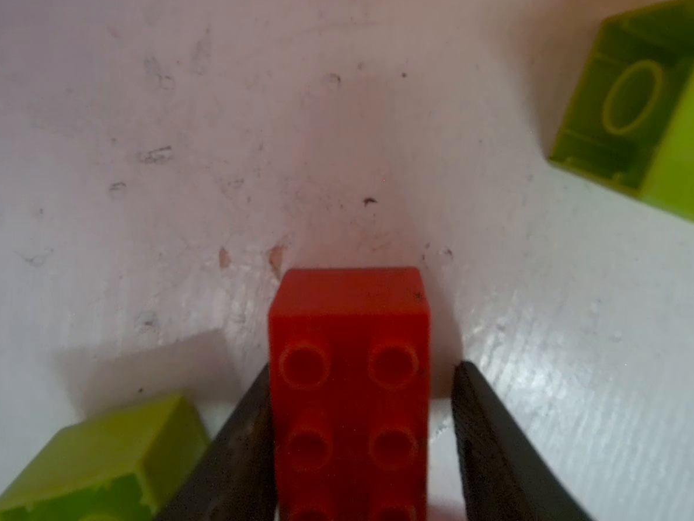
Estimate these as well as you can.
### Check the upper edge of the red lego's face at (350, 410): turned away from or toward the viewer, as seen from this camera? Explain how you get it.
Normal (right, down, forward): (-0.05, 0.33, -0.94)
Result: Toward the viewer.

